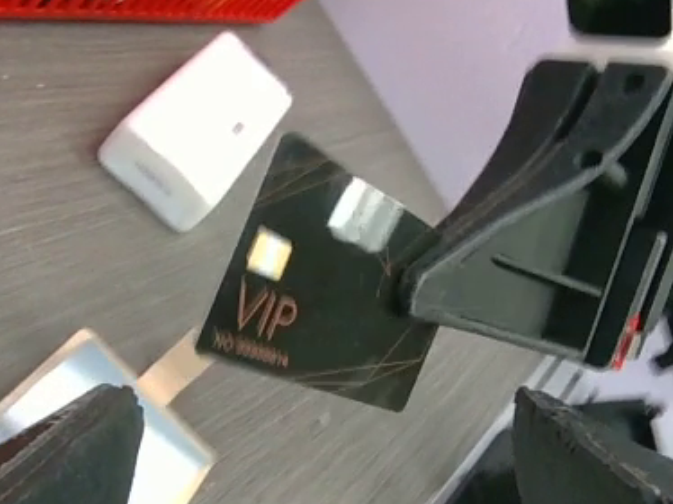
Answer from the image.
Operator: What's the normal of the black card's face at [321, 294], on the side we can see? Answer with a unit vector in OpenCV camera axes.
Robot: x=0.63, y=0.17, z=-0.76
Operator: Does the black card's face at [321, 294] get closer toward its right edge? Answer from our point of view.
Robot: no
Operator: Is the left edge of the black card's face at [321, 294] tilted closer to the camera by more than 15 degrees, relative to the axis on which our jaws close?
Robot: yes
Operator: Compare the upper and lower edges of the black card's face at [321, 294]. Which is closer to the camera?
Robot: the upper edge
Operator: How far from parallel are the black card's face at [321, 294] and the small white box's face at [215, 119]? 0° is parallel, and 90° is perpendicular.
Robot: 39 degrees
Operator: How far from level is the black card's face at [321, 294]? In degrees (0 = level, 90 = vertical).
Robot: 40 degrees
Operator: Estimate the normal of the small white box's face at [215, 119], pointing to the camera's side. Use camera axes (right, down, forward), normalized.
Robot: x=0.68, y=-0.46, z=-0.57
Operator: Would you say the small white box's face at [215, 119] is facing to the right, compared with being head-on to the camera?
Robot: yes
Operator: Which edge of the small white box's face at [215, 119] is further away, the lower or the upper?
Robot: the upper edge
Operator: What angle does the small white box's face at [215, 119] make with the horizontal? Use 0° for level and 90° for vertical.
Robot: 2 degrees
